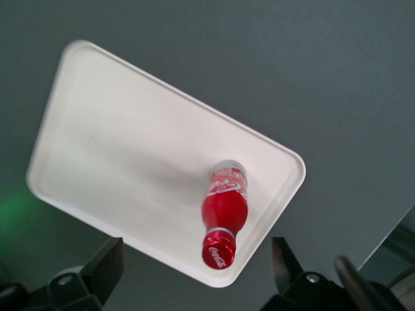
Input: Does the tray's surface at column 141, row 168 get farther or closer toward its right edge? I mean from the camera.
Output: Closer.
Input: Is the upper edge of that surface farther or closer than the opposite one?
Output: Closer.
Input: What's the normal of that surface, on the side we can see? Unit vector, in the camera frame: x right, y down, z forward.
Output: x=-0.10, y=0.25, z=-0.96
